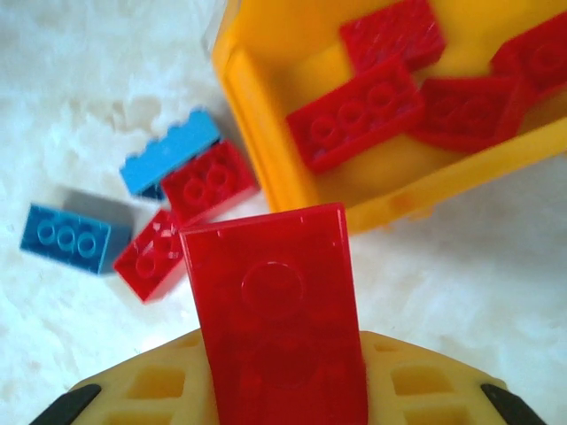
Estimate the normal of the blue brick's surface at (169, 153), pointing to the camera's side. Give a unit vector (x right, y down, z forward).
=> x=-0.22, y=-0.09, z=-0.97
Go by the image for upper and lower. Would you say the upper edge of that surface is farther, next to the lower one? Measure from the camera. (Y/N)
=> Y
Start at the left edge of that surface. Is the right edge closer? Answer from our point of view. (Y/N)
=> Y
